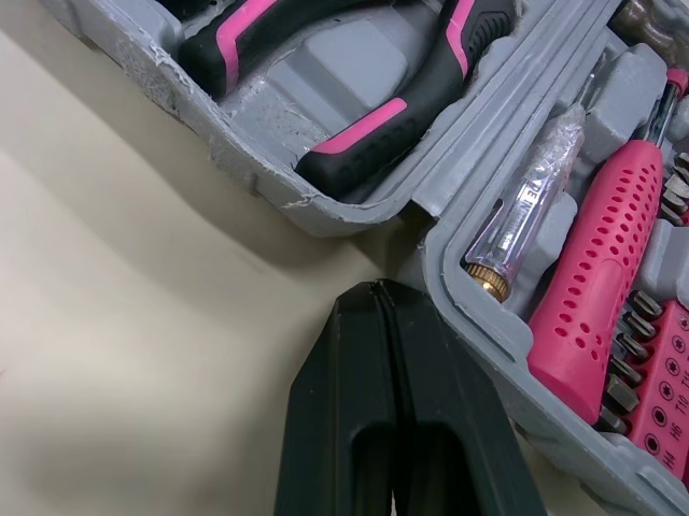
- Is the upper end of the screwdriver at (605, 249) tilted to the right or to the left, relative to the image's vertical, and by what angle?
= To the right by 22 deg
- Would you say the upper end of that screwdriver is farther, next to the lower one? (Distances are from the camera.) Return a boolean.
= True
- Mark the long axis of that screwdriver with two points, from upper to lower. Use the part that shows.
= (676, 69) and (543, 403)
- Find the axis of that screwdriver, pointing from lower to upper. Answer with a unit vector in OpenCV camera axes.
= (0.56, -0.68, 0.47)
